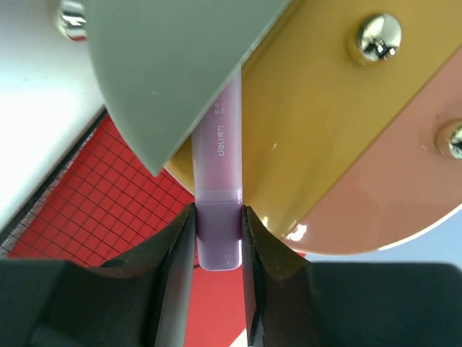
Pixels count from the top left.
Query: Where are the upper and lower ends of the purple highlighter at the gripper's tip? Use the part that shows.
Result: (225, 71) and (215, 270)
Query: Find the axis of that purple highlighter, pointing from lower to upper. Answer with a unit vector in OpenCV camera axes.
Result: x=0.05, y=-0.98, z=-0.17
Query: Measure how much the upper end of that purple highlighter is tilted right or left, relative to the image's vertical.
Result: 3 degrees right
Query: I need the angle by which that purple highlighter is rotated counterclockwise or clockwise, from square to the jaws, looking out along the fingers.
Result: 3 degrees clockwise
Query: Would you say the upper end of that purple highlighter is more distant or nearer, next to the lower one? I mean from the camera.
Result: nearer
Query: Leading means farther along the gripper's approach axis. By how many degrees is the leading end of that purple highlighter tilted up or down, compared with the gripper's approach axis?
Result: 50 degrees up
